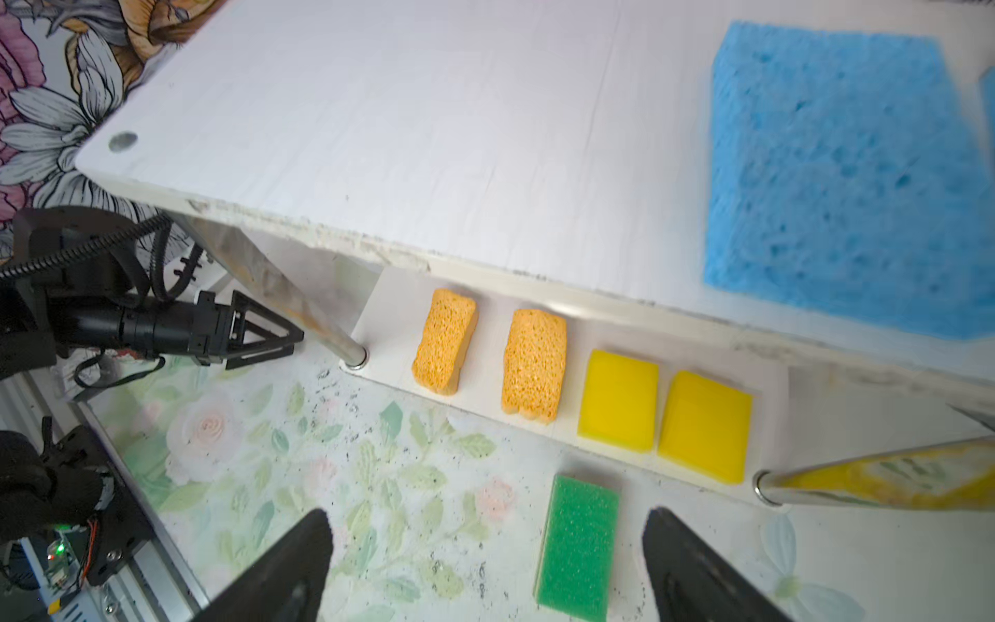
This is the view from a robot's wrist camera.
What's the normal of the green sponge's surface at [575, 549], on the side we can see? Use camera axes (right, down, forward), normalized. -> (-0.02, -0.45, -0.89)
